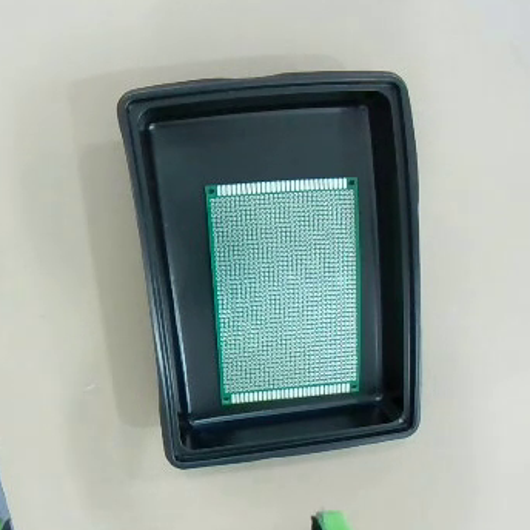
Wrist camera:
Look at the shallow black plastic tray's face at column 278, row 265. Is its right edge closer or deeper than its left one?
Deeper.

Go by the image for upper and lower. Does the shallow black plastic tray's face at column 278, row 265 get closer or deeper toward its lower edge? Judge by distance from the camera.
Deeper.

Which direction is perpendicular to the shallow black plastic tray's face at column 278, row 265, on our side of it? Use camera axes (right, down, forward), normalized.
x=0.15, y=0.17, z=-0.97

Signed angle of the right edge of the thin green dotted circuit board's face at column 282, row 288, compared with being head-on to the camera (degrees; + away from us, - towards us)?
11

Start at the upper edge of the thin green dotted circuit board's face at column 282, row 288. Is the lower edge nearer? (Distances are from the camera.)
No.

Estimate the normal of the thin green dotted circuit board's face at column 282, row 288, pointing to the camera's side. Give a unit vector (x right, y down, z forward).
x=0.15, y=0.16, z=-0.98

